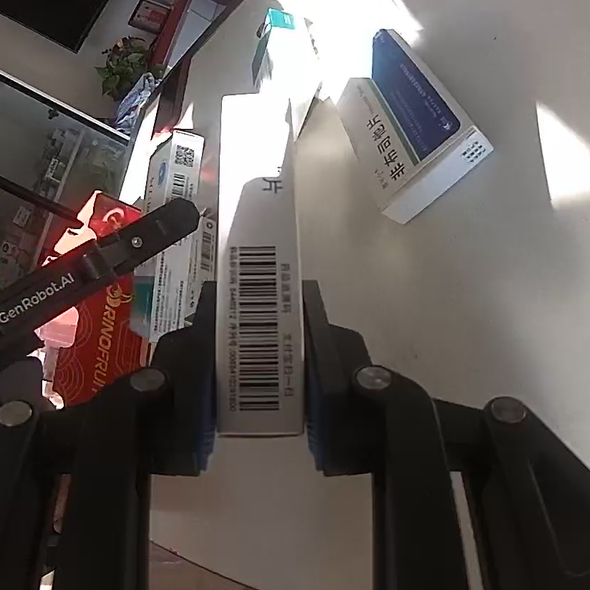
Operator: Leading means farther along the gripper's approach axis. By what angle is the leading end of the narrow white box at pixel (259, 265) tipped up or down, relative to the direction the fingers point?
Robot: 47° up
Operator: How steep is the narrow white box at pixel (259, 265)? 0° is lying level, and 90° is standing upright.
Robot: 9°
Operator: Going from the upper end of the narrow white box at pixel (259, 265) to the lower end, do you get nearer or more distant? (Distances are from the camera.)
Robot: nearer
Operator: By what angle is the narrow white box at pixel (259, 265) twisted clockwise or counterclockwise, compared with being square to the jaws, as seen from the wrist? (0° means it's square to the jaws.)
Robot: 2° counterclockwise
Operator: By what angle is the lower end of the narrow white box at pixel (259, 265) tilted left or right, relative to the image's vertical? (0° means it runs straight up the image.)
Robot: 2° right
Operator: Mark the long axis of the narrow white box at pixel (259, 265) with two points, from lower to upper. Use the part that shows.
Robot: (265, 436) and (254, 94)
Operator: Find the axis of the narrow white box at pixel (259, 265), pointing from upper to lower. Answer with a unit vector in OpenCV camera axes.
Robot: [0.06, 0.97, -0.22]
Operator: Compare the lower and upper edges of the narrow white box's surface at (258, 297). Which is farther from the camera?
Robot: upper
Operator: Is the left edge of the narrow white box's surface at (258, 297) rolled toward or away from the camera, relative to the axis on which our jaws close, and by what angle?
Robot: 2° away
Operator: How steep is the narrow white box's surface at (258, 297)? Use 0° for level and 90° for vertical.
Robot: 50°
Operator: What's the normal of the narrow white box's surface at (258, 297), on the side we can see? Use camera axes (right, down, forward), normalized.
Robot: [0.04, -0.22, -0.97]
